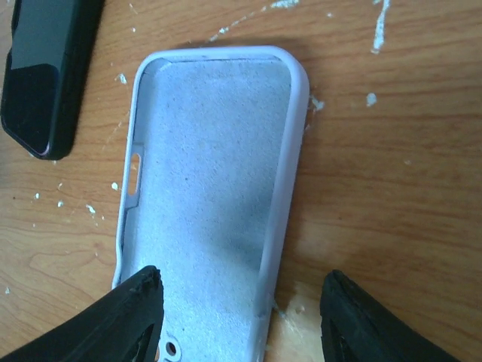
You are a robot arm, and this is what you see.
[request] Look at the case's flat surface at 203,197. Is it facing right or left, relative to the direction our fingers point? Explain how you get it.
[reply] Normal (right, down, forward): (-0.50, 0.03, -0.86)
Fingers: (0.01, -0.47, 0.88)
Result: left
